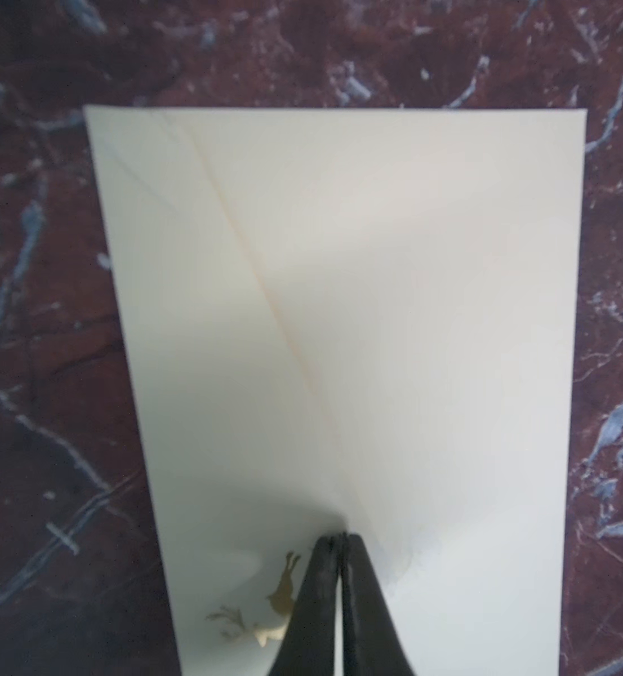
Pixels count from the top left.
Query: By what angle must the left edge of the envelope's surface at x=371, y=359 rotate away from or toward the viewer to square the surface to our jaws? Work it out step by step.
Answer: Normal (right, down, forward): (0.14, 0.17, -0.98)
Line between the fingertips: (1.00, 0.00, -0.07)
Result: Turn it away from the viewer by 12°.
